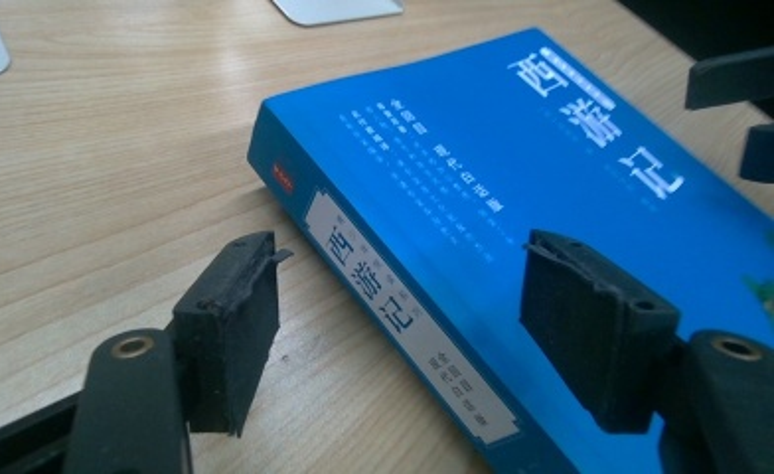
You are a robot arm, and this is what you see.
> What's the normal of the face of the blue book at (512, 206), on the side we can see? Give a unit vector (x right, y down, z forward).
[0.34, -0.53, -0.77]
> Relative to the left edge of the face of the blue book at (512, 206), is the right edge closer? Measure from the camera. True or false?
False.
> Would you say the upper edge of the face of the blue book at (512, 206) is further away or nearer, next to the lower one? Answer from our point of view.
Further away.
